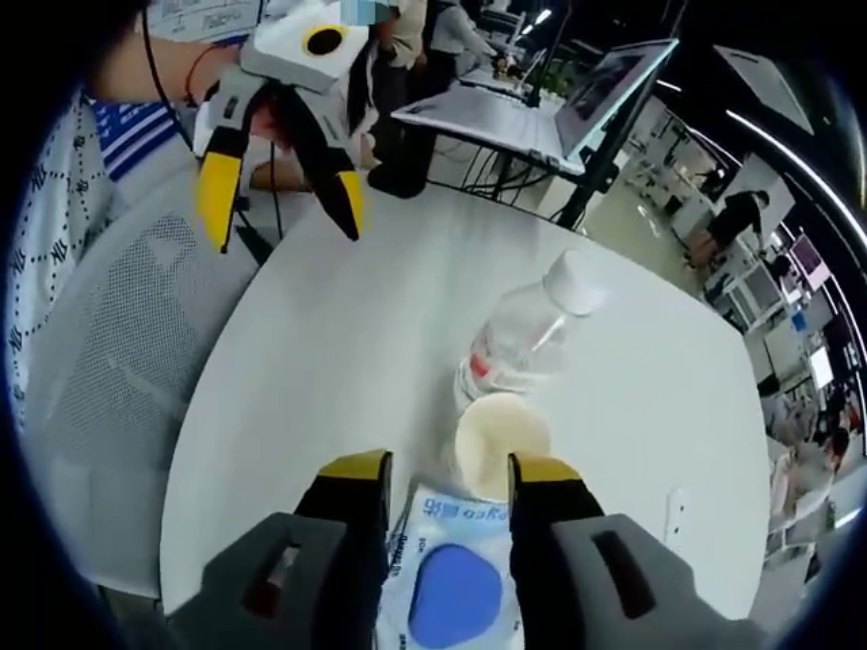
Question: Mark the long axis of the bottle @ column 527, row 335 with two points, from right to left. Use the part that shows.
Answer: column 595, row 265 and column 455, row 401

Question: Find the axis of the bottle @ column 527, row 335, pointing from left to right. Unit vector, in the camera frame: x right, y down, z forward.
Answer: x=0.35, y=-0.57, z=-0.74

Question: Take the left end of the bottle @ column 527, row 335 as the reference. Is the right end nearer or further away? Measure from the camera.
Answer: nearer

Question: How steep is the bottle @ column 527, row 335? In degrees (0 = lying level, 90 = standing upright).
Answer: 79 degrees

